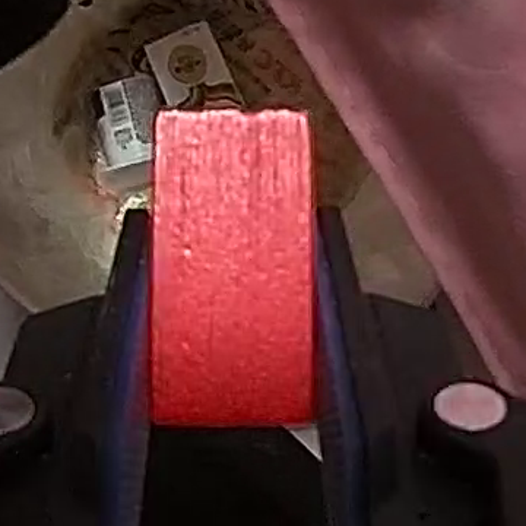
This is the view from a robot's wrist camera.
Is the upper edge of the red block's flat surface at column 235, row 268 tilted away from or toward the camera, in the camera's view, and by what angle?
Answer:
away by 4 deg
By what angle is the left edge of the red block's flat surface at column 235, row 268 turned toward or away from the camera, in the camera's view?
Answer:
toward by 5 deg
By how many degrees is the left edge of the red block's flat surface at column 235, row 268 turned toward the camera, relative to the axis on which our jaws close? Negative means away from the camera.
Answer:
5
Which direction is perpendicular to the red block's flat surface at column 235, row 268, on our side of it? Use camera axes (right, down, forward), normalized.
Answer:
x=0.12, y=-0.08, z=-0.99
